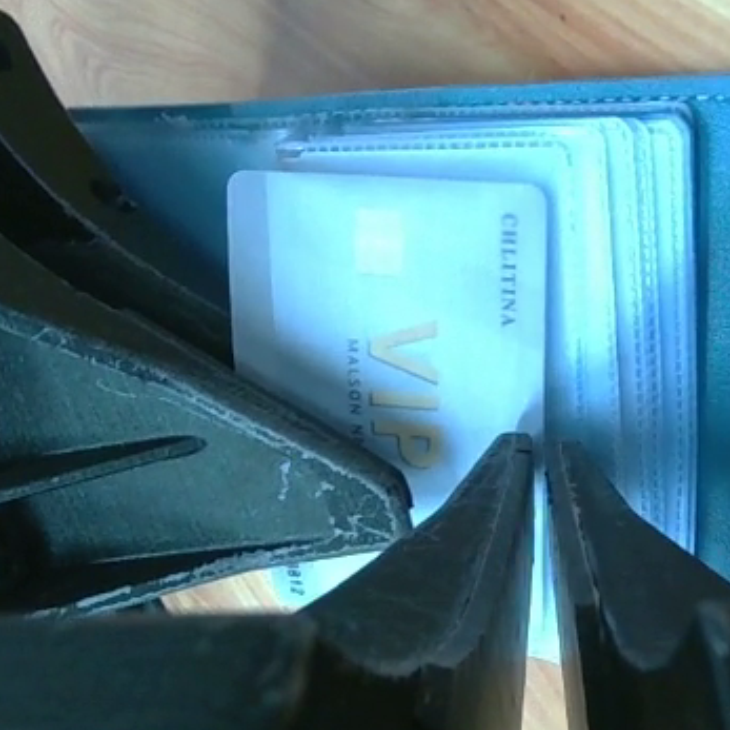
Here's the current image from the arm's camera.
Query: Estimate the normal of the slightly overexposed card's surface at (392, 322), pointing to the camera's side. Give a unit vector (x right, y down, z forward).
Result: [-0.35, 0.22, -0.91]
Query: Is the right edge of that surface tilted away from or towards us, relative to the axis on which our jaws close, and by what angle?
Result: Towards us by 8°
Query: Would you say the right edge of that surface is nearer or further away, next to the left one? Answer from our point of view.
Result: Nearer
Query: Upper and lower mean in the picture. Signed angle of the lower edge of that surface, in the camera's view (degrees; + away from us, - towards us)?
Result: 11
